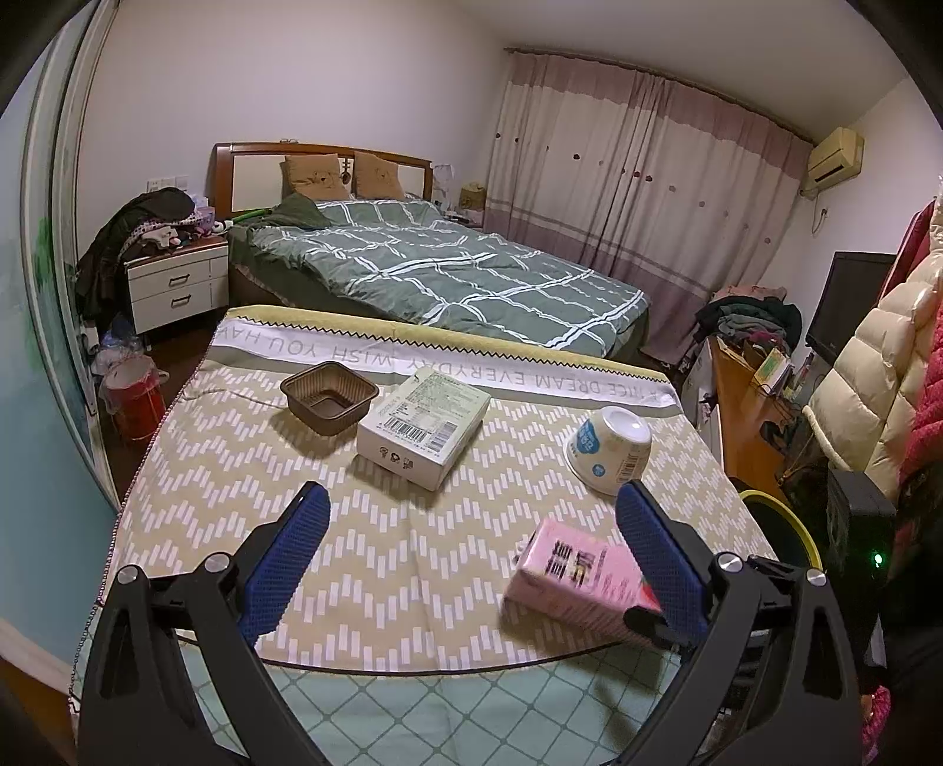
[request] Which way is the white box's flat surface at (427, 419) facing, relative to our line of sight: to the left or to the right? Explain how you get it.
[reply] Normal (right, down, forward): (0.26, -0.82, -0.51)
Result: To the right
